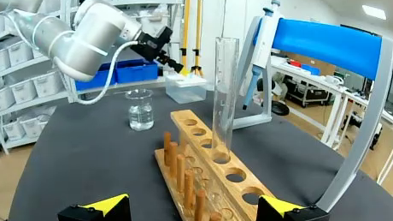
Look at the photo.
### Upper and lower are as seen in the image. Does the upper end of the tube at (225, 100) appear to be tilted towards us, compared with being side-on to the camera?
Yes

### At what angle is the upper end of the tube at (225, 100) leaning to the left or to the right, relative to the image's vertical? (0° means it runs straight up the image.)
4 deg right

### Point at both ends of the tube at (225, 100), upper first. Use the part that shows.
(228, 38) and (219, 163)

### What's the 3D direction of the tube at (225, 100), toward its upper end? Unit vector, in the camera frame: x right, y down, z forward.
[0.00, -0.91, -0.42]

